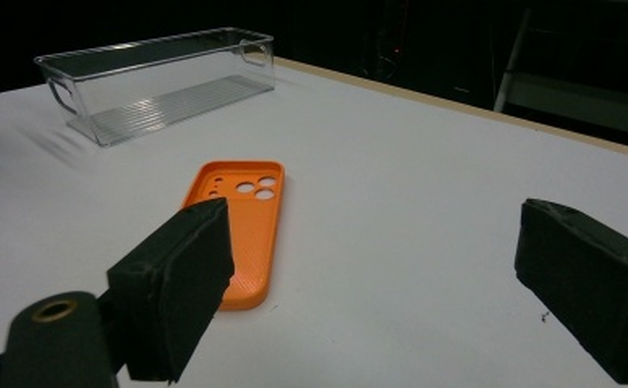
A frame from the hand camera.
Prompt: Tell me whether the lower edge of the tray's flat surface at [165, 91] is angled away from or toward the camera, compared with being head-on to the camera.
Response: Away from the camera.

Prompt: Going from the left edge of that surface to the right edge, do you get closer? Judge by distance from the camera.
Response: No.

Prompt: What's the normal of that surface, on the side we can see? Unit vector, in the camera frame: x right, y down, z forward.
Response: [0.76, 0.48, -0.43]

